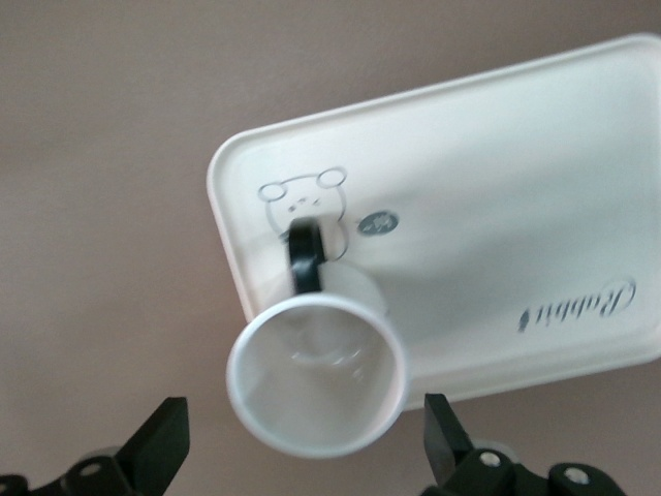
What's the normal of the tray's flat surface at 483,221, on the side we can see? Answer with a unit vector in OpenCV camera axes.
x=-0.01, y=0.23, z=-0.97

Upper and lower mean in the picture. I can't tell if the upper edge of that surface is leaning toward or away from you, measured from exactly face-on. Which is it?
toward me

